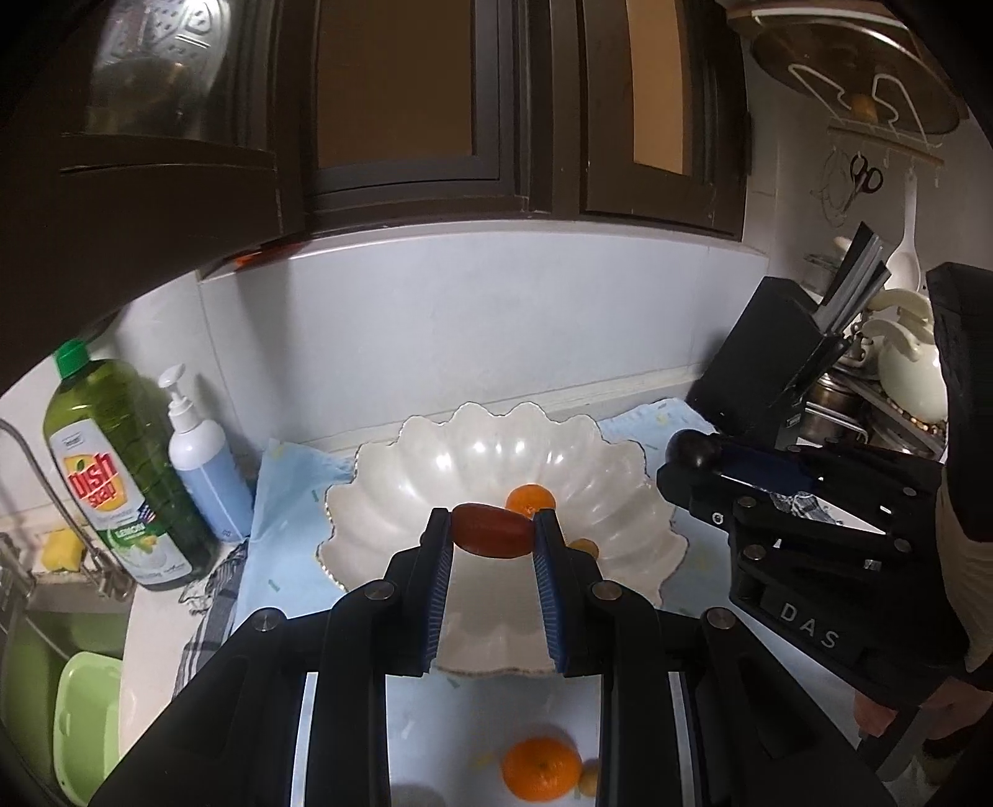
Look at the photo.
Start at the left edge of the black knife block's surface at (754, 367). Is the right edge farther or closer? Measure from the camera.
Closer.
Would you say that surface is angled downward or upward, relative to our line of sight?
Downward.
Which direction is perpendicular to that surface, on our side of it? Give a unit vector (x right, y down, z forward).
(-0.93, 0.21, -0.31)
